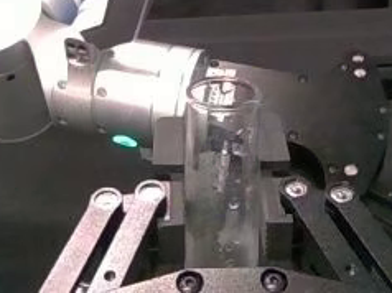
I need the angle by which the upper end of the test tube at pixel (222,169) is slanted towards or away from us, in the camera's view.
11° towards us.
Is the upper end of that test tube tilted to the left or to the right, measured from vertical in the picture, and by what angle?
2° to the right.
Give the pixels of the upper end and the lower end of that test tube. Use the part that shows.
(225,77) and (219,270)
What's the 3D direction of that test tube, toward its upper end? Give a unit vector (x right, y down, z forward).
(0.04, -0.99, -0.16)
